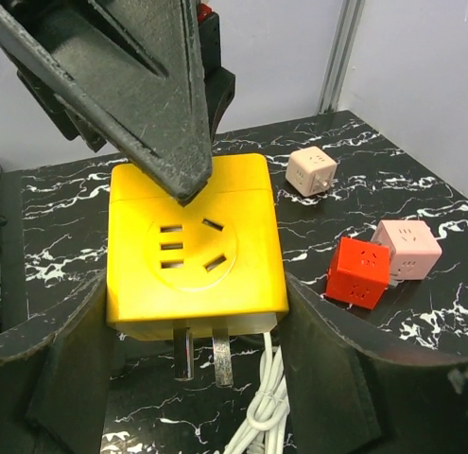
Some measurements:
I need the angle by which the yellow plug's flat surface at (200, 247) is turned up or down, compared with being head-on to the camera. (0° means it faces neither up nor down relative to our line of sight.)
Up by 20 degrees
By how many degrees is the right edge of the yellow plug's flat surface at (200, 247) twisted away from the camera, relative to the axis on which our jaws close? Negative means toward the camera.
-2
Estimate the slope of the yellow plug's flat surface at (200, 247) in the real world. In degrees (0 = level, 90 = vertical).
23 degrees
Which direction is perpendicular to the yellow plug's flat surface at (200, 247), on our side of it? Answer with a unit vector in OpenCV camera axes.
[0.03, -0.39, -0.92]
